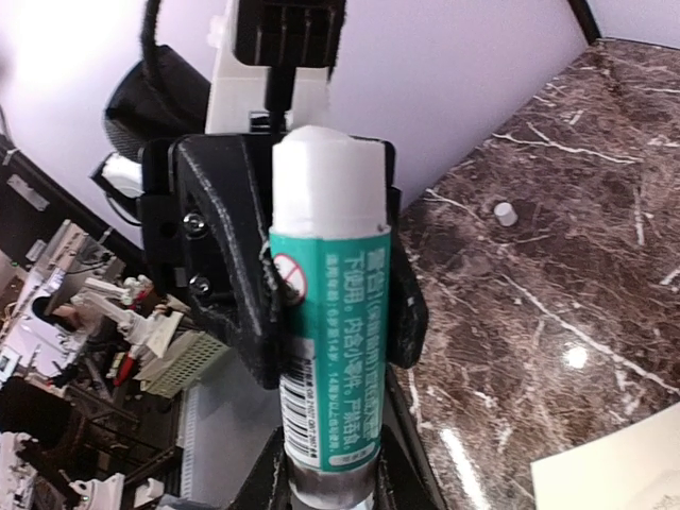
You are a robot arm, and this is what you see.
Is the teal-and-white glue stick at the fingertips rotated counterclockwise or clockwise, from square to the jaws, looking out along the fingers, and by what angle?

1 deg counterclockwise

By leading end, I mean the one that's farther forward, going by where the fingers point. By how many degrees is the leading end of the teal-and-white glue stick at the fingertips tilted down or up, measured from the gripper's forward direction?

74 deg up

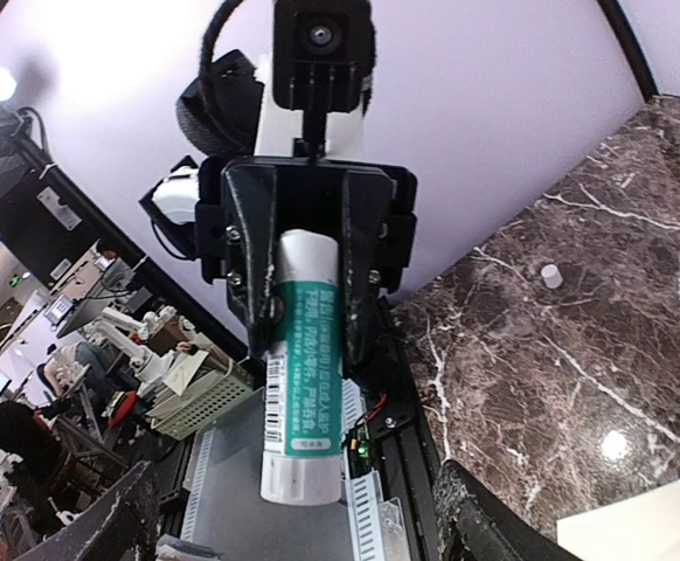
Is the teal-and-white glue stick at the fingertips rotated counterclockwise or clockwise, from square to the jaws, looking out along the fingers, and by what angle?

3 deg clockwise

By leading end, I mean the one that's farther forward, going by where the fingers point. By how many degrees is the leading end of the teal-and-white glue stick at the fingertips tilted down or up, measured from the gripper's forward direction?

47 deg up

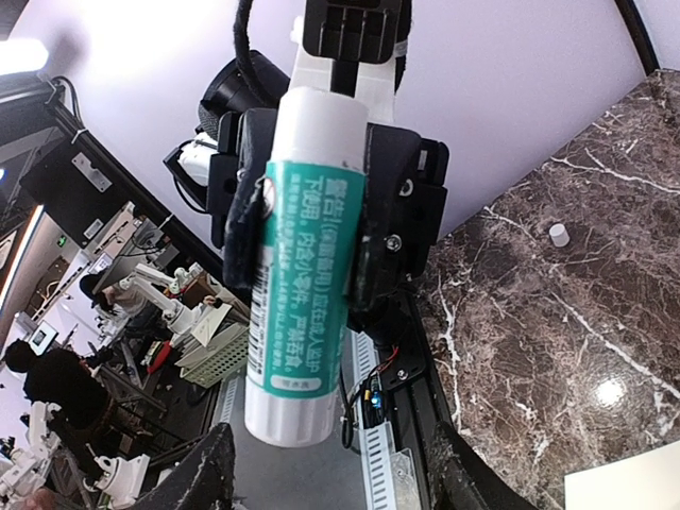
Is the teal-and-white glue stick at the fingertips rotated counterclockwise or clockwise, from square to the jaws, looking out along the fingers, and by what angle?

8 deg clockwise

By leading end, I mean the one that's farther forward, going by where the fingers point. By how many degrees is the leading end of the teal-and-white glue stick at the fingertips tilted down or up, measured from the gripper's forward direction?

72 deg up

